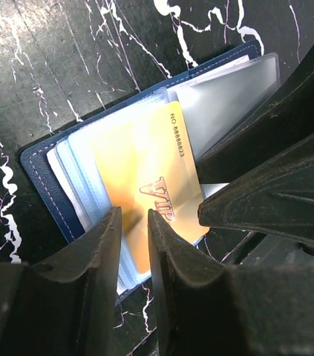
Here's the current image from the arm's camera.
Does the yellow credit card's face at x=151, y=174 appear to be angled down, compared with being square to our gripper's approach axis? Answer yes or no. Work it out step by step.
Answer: Normal (right, down, forward): x=0.51, y=0.20, z=-0.84
Fingers: x=-0.04, y=-0.76, z=0.65
Result: No.
